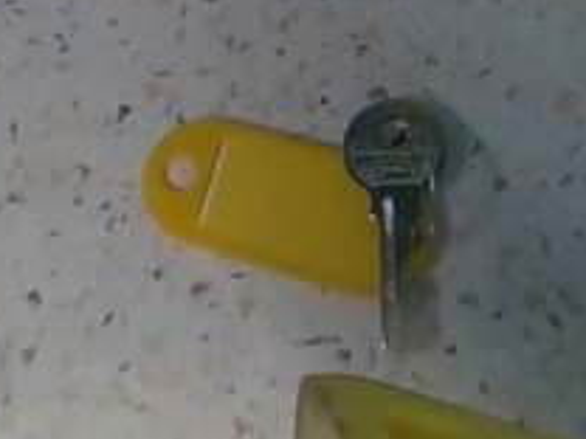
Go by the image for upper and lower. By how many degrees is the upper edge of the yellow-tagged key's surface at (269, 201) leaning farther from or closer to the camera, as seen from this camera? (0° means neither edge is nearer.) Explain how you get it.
Normal (right, down, forward): [-0.15, -0.18, -0.97]
Result: 12° farther from the camera
